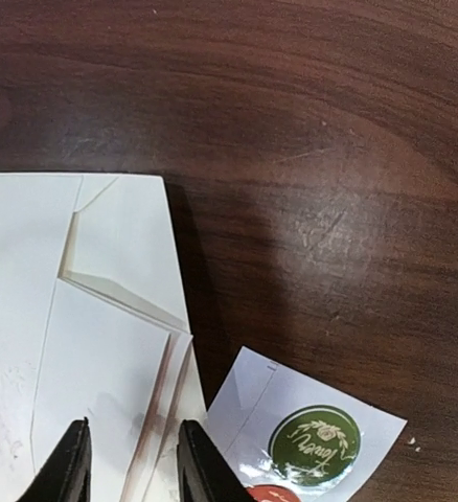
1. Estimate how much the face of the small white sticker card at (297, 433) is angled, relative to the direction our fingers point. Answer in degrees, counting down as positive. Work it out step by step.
Normal (right, down, forward): x=-0.11, y=-0.01, z=-0.99
Fingers: x=-0.25, y=-0.41, z=0.88
Result: -25
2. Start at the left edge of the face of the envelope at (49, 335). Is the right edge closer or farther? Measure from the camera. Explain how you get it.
Normal (right, down, forward): x=-0.14, y=-0.02, z=-0.99
Result: closer
